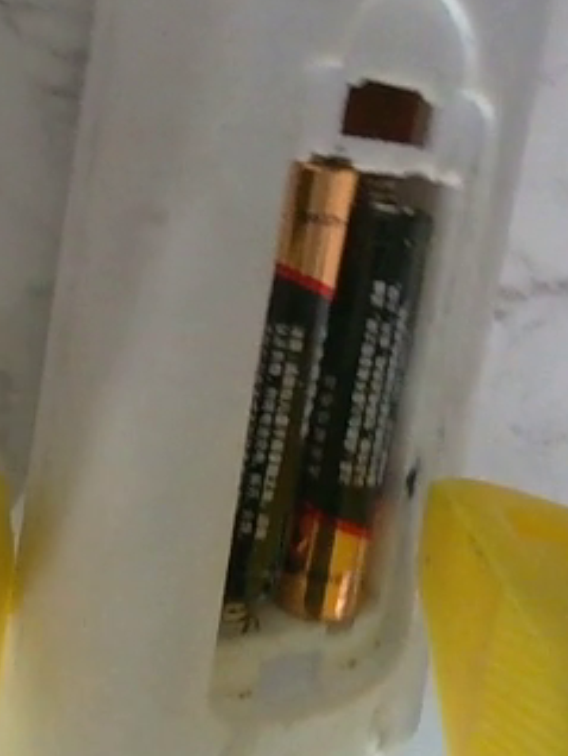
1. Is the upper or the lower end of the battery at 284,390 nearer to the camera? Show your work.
Ends: lower 238,635; upper 326,160
Axis, upper to lower (right, down, forward): [-0.18, 0.95, 0.25]
Result: the upper end
